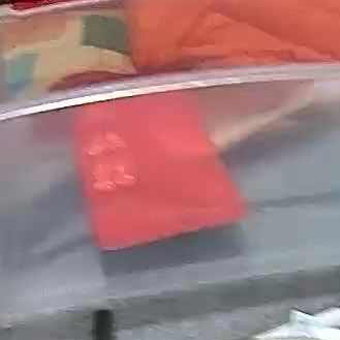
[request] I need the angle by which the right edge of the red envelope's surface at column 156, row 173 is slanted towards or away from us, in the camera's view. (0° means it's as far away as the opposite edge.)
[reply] 7 degrees away
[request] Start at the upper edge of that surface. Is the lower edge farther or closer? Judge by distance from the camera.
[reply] farther
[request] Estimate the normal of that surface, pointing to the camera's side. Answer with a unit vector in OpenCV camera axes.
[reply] [0.13, 0.47, -0.87]
